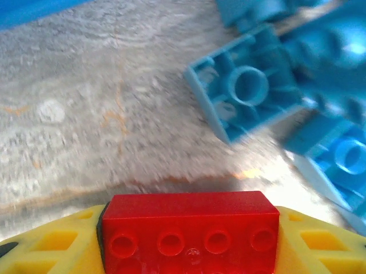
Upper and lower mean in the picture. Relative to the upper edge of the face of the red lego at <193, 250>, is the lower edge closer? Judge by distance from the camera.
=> No.
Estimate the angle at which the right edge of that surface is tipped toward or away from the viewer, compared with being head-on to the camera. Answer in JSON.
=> {"direction": "away", "degrees": 5}
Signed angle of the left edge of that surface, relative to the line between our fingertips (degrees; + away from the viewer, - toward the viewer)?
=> -4
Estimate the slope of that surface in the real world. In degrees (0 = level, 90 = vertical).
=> 7 degrees.
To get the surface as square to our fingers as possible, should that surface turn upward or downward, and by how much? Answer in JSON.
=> {"turn": "down", "degrees": 21}
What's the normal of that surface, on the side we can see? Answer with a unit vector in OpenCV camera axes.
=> [0.03, 0.08, -1.00]
